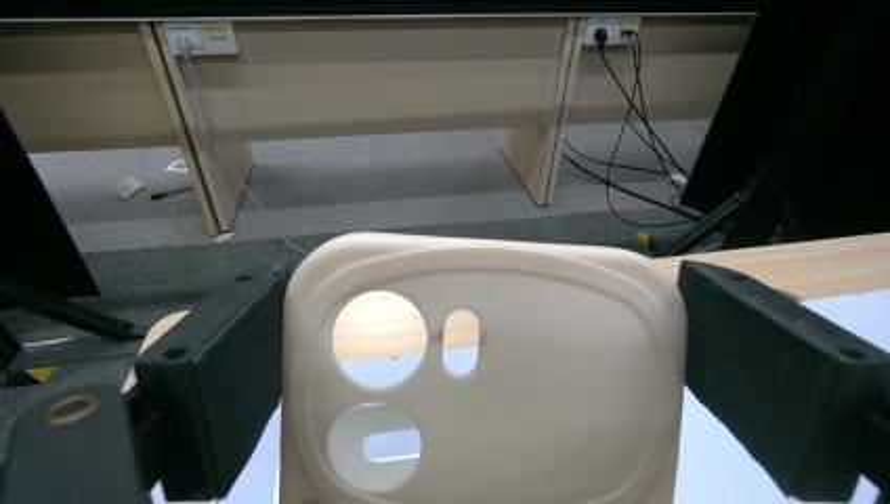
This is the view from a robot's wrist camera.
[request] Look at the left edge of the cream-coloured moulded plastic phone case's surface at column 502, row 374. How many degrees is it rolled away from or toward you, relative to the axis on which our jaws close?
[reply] Toward me by 1 degree.
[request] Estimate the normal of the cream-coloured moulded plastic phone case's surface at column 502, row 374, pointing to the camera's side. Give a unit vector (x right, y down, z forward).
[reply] x=0.01, y=0.07, z=-1.00
